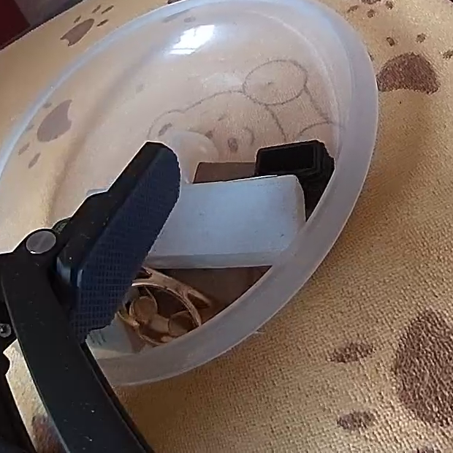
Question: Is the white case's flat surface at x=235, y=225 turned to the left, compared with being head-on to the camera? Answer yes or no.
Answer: Yes

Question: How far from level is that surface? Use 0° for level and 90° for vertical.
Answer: 14 deg

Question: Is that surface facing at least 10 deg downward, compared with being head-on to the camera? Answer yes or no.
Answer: No

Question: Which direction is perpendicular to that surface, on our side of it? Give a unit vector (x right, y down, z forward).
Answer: x=-0.33, y=-0.32, z=-0.89

